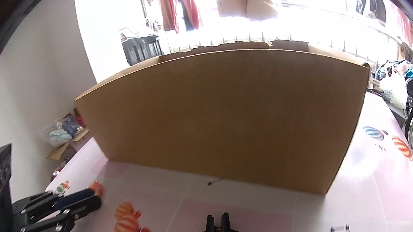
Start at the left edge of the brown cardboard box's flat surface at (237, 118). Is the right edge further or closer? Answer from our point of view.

closer

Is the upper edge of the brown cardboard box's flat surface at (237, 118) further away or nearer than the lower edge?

nearer

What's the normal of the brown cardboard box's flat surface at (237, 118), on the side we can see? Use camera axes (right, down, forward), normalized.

[-0.37, 0.52, -0.77]

